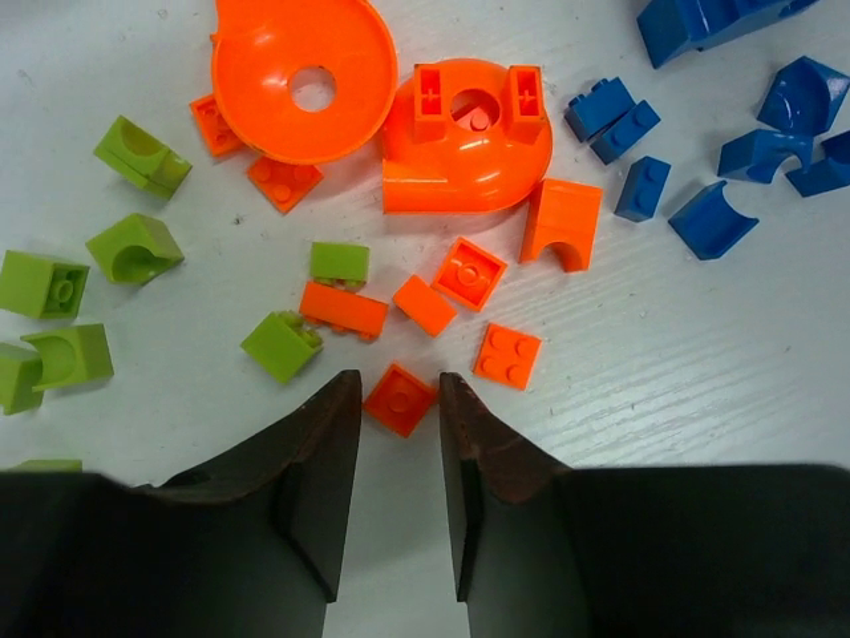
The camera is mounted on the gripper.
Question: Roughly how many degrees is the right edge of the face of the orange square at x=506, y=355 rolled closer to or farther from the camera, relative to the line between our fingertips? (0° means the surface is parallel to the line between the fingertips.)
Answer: closer by 2 degrees

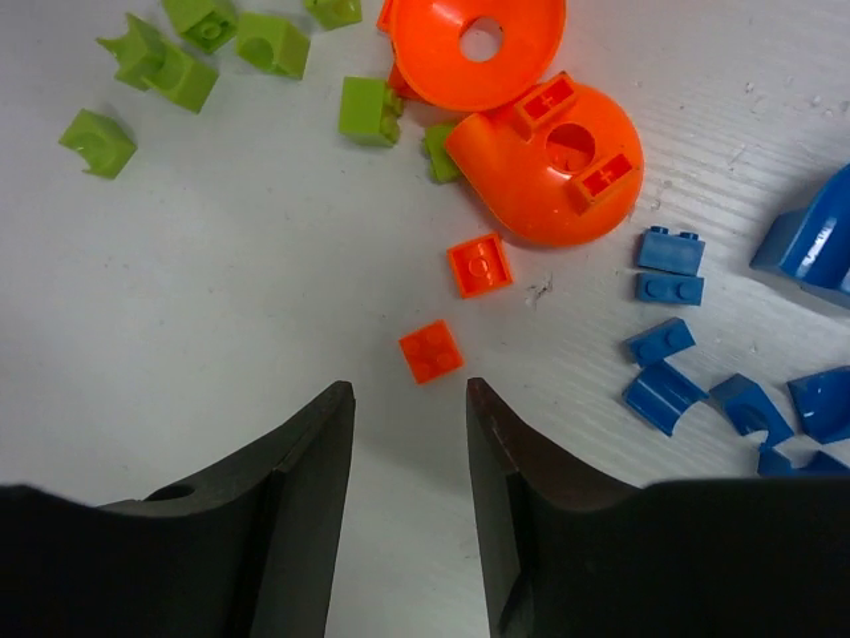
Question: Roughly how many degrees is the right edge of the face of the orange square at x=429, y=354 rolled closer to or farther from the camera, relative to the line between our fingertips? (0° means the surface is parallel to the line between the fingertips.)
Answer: closer by 13 degrees

